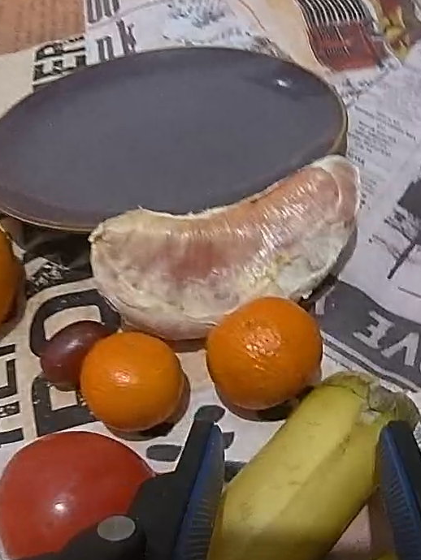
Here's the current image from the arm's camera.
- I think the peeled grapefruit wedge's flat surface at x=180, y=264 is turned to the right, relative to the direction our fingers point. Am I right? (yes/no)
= yes
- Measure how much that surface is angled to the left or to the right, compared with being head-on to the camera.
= 2 degrees right
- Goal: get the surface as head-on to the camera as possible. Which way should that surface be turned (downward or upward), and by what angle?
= turn it 9 degrees down
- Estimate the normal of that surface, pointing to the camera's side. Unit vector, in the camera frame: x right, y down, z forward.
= x=0.10, y=-0.13, z=-0.99
